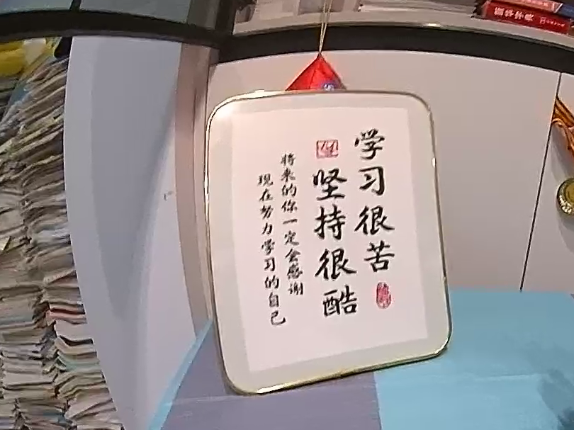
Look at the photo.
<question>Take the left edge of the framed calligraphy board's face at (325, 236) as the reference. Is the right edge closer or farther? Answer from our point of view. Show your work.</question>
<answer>Normal (right, down, forward): [0.08, -0.24, -0.97]
Result: Farther</answer>
